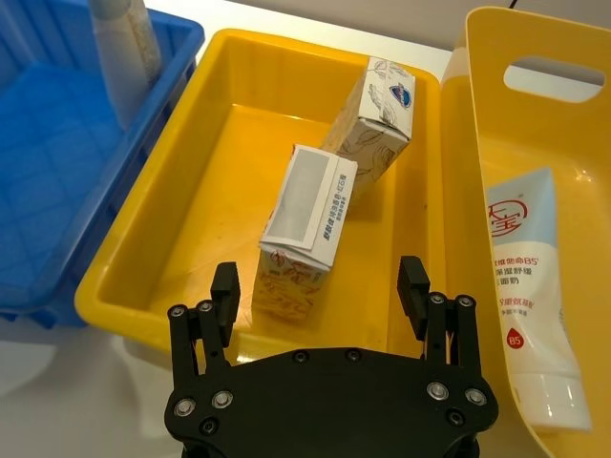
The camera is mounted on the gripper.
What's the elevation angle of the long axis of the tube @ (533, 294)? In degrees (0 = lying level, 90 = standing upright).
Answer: 0°.
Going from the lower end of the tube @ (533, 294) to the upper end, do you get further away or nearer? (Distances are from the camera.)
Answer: Further away.
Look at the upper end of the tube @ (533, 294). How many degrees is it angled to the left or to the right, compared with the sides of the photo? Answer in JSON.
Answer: {"direction": "left", "degrees": 8}
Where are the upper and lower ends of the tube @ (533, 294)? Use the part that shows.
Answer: (517, 173) and (551, 432)
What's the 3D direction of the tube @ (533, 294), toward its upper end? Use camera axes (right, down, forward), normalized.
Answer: x=0.18, y=-0.85, z=0.50
